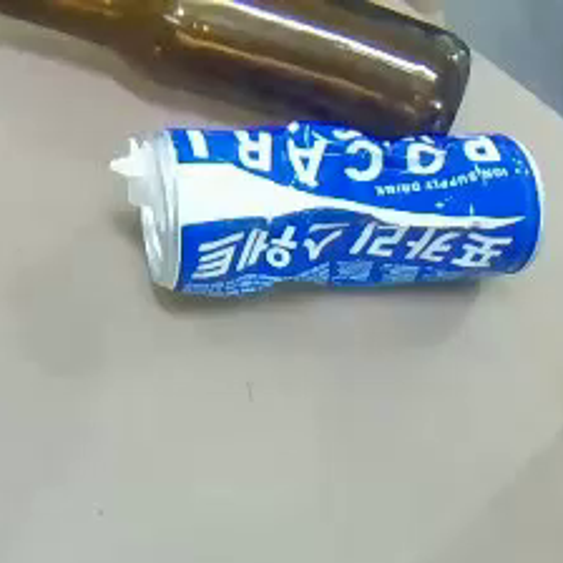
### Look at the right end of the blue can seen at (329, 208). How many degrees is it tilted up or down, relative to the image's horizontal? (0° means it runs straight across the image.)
0 degrees

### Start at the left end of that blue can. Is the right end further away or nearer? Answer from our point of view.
further away

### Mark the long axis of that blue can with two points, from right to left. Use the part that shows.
(541, 216) and (117, 215)

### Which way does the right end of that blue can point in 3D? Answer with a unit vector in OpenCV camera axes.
[0.95, -0.04, 0.31]

